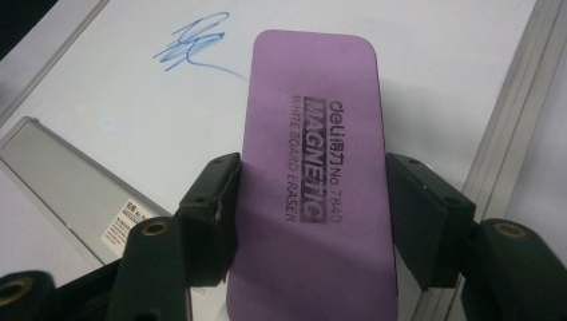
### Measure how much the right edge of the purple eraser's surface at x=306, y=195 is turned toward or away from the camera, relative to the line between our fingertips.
toward the camera by 2°

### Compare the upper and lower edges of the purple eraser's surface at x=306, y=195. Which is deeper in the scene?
the upper edge

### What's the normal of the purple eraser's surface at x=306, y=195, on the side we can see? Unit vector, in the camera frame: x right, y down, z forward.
[-0.02, -0.31, -0.95]

